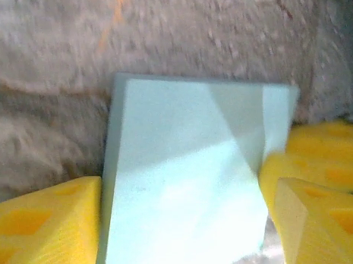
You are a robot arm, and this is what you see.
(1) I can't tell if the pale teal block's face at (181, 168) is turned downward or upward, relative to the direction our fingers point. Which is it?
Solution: Up.
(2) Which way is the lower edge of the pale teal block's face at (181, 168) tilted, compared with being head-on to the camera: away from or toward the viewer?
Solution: Away.
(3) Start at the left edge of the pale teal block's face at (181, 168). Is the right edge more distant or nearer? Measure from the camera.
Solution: More distant.
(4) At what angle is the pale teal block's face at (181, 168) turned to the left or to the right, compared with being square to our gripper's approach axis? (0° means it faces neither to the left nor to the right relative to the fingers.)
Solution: 34 deg right.
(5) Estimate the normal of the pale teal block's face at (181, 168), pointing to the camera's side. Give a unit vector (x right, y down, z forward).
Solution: [0.51, 0.33, -0.80]
